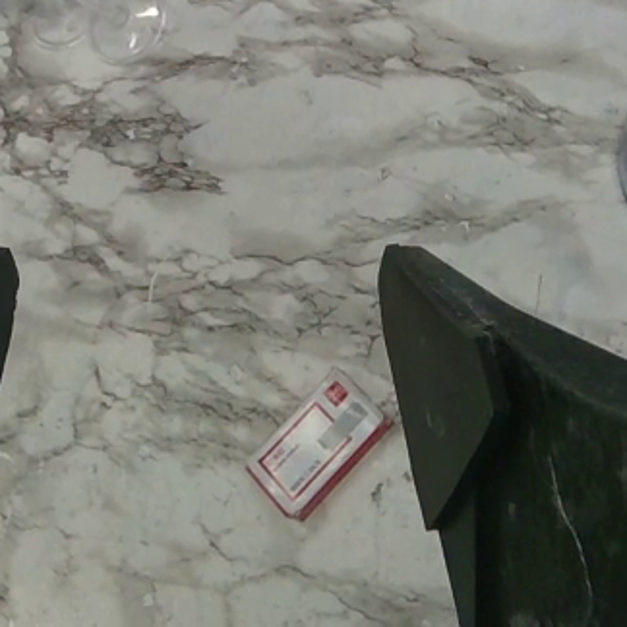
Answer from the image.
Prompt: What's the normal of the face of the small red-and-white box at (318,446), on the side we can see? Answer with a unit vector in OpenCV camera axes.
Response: x=-0.25, y=-0.29, z=-0.92

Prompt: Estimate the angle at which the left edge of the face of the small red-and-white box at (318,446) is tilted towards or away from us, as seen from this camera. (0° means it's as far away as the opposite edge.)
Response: 14 degrees away.

